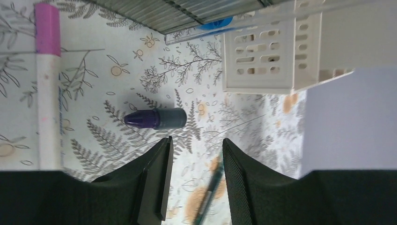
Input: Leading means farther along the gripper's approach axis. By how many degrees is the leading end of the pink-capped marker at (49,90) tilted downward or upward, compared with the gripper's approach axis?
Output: up by 46 degrees
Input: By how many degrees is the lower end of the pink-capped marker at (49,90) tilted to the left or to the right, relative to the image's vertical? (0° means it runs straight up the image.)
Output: right by 2 degrees
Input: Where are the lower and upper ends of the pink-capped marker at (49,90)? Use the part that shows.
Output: (52,170) and (46,3)
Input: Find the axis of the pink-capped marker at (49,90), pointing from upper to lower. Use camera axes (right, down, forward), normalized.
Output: [-0.05, 0.99, 0.10]
